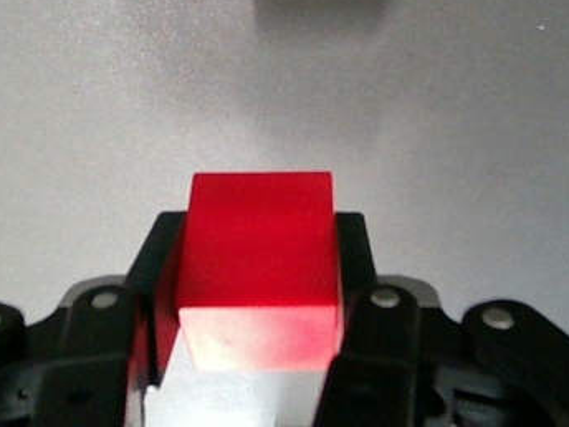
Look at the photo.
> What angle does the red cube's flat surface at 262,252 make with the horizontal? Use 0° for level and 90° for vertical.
86 degrees
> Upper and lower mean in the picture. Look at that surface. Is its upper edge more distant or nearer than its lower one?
more distant
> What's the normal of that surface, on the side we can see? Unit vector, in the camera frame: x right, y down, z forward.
x=0.01, y=-0.55, z=-0.84
